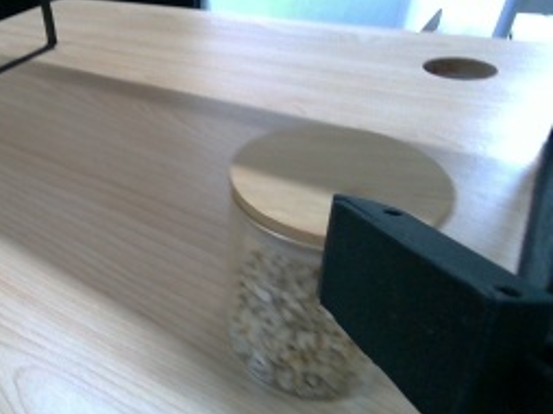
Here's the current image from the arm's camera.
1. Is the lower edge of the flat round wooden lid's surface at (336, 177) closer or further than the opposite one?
Closer.
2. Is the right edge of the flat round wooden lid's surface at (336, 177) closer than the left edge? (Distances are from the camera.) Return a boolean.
False
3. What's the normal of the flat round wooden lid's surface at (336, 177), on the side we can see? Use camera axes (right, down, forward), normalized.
[0.11, -0.79, -0.60]
